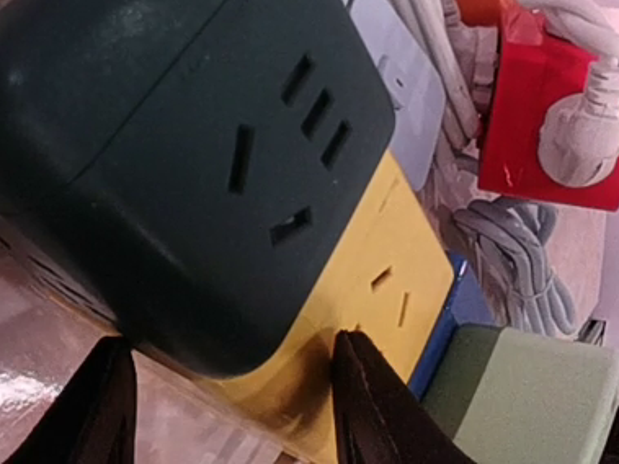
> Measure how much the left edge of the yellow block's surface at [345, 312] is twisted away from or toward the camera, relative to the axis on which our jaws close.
toward the camera by 40 deg
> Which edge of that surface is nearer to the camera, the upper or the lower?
the upper edge
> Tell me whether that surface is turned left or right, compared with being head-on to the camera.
right
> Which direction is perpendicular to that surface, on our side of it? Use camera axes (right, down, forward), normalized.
(0.74, 0.16, -0.65)
